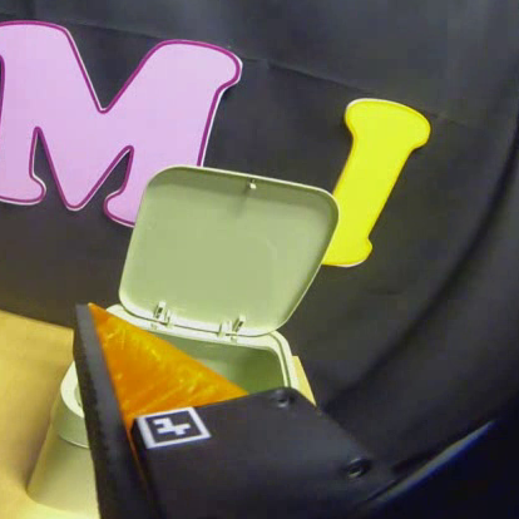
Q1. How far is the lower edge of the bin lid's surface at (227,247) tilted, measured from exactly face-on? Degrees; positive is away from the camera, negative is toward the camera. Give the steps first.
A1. Normal (right, down, forward): [0.07, 0.50, -0.87]
Result: 28

